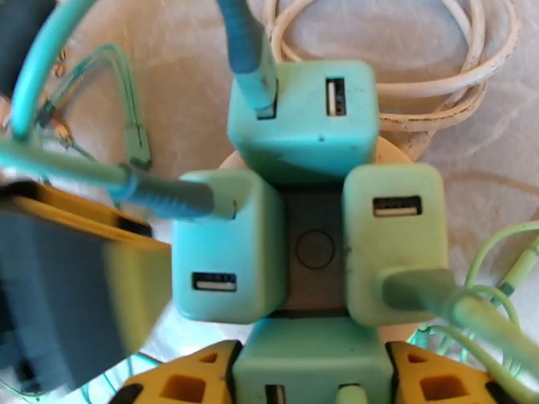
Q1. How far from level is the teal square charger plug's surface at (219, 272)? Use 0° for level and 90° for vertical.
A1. 8 deg

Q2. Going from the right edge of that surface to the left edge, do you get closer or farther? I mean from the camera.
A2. farther

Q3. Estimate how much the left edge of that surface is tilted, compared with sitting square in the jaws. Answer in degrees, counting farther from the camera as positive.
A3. 4

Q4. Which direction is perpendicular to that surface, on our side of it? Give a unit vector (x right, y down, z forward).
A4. [-0.19, -0.12, -0.97]

